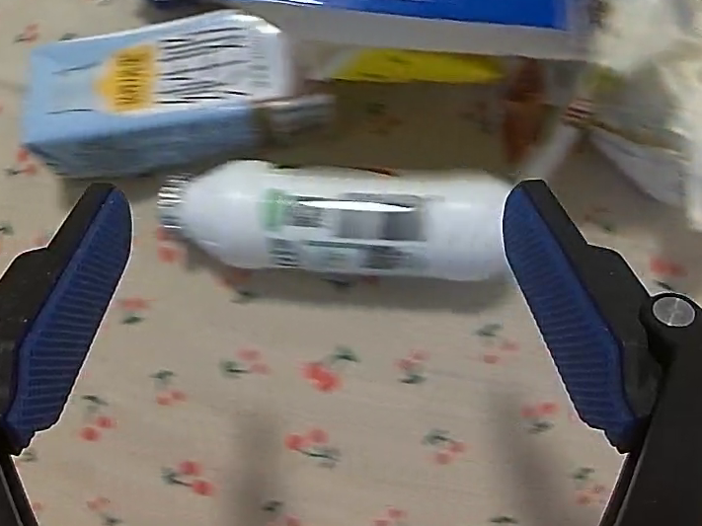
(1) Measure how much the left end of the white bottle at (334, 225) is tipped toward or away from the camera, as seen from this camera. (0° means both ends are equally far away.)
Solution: 7° away
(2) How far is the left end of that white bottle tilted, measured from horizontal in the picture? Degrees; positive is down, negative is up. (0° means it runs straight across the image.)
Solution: -4
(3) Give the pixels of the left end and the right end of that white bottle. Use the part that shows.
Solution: (156, 207) and (513, 232)
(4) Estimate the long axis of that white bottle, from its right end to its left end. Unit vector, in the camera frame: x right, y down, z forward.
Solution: (-0.99, -0.07, 0.08)
